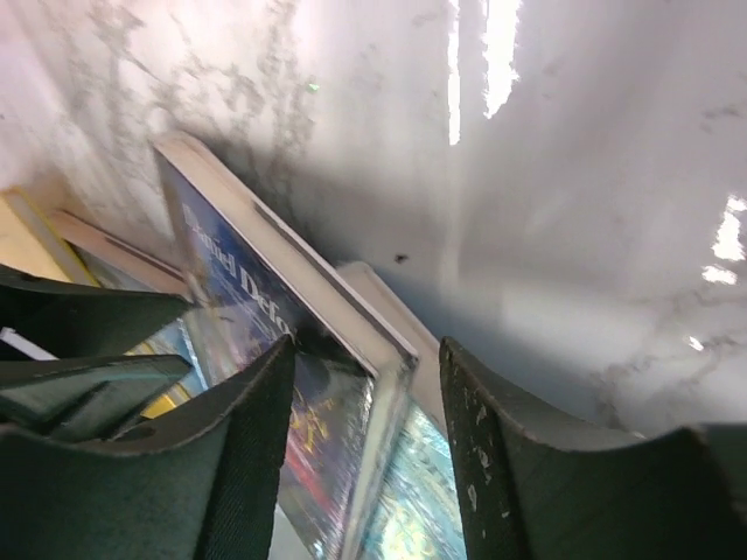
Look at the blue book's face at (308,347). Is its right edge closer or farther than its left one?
Closer

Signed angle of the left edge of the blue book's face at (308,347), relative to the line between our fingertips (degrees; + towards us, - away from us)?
-48

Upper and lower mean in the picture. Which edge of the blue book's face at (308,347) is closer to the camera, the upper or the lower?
Upper

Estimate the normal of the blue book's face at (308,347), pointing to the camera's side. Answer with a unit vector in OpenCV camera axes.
[-0.74, 0.40, -0.54]

